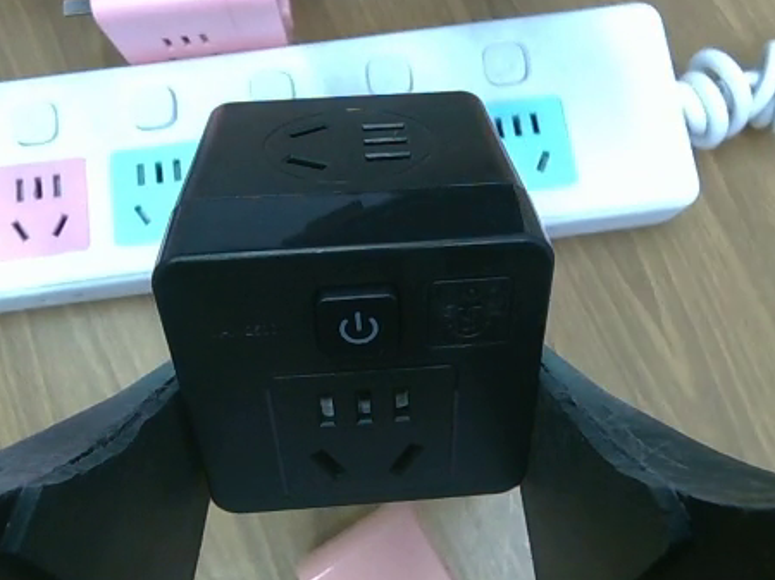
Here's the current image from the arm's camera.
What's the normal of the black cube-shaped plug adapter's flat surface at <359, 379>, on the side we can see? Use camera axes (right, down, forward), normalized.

(0.07, 0.61, -0.79)

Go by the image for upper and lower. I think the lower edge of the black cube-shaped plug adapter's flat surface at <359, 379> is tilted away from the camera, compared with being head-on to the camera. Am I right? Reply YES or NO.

YES

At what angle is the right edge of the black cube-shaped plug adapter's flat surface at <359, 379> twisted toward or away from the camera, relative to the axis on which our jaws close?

Away by 4 degrees.

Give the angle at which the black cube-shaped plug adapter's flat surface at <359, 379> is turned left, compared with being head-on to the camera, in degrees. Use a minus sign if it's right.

-3

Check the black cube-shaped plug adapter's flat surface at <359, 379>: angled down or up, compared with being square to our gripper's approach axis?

Up.

